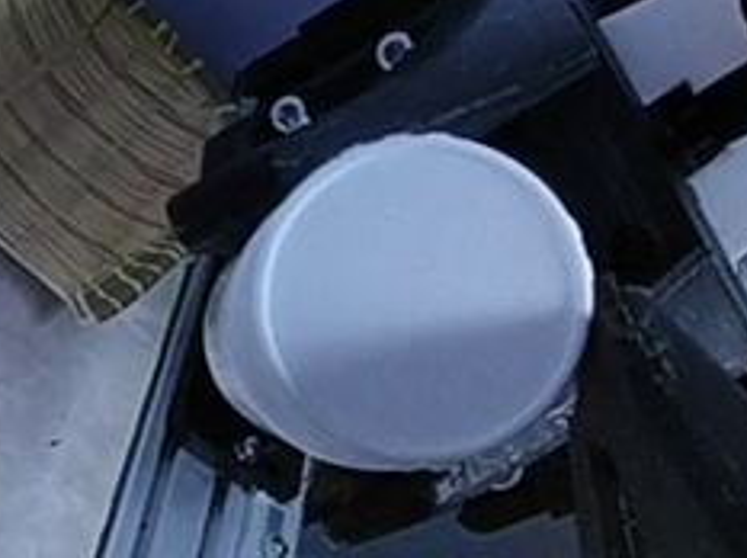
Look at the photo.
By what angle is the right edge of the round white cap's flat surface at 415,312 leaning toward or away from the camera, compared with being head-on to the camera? Away by 5°.
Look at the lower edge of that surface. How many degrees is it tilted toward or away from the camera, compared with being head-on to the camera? Toward by 6°.
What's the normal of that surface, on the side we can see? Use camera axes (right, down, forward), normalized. x=0.05, y=-0.14, z=-0.99
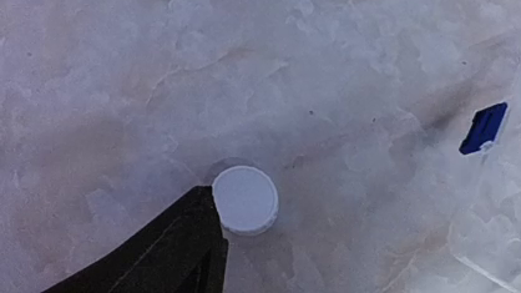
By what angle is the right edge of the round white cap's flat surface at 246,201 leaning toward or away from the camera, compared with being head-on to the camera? Toward by 4°.
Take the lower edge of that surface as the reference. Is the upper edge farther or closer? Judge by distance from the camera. Farther.
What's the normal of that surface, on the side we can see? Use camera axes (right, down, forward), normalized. x=-0.03, y=-0.28, z=-0.96
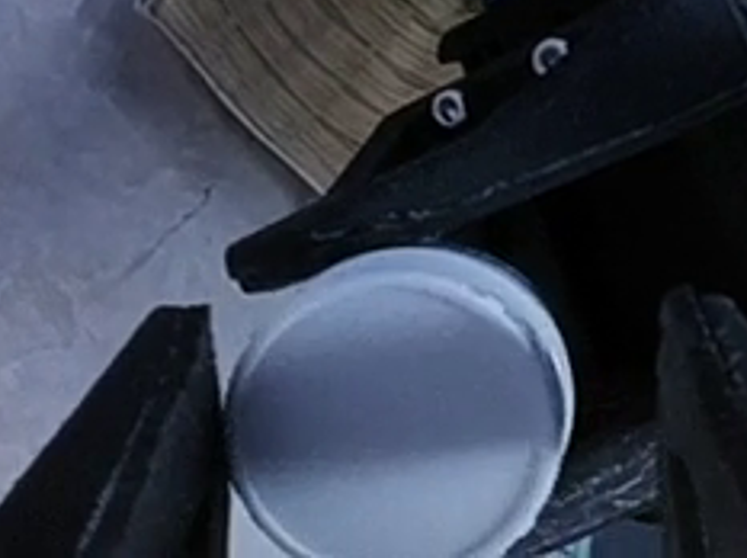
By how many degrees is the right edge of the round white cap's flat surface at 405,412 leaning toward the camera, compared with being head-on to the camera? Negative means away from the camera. 8
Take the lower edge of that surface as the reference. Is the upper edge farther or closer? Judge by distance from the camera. Closer.
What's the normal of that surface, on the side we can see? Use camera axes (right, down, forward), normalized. x=-0.16, y=0.09, z=-0.98
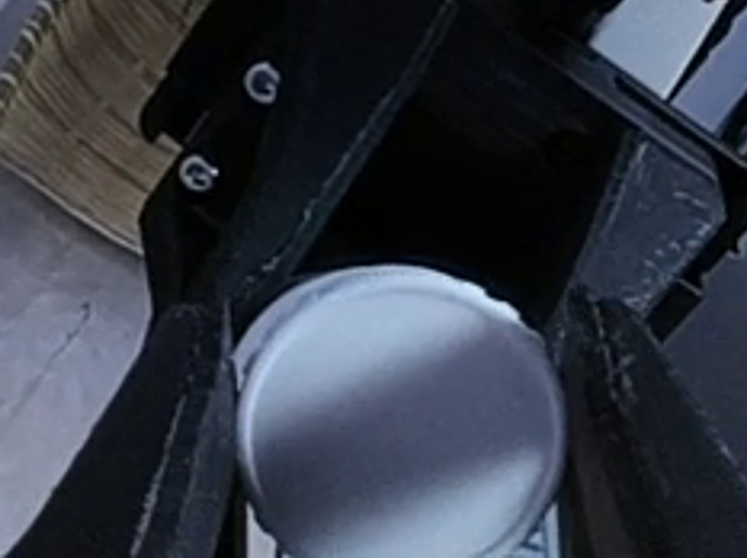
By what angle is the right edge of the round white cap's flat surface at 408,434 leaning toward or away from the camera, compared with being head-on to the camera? Away by 6°.
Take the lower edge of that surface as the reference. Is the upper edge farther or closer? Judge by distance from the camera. Closer.
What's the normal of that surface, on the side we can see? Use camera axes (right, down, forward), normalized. x=0.08, y=0.12, z=-0.99
